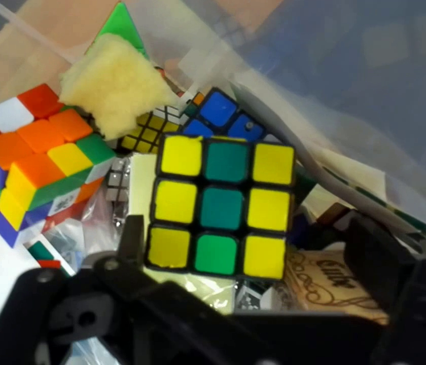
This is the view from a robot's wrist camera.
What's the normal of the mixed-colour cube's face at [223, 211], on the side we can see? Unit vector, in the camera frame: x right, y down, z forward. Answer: x=-0.02, y=-0.03, z=-1.00
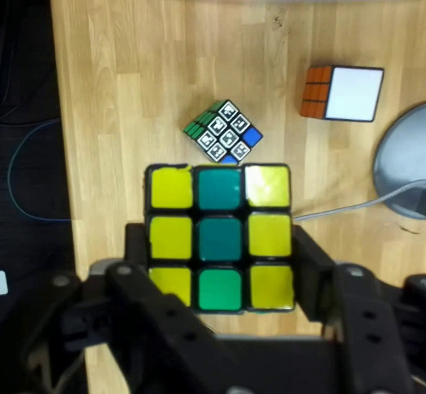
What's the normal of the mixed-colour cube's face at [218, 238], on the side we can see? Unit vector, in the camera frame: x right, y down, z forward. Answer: x=0.19, y=-0.11, z=-0.98
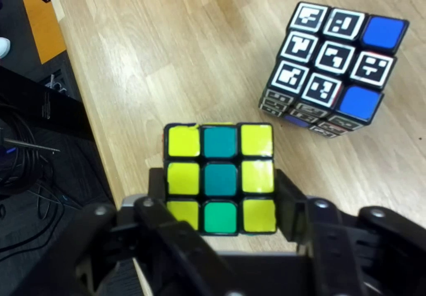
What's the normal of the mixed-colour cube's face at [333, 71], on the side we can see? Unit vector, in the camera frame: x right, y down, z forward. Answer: x=-0.14, y=-0.08, z=-0.99
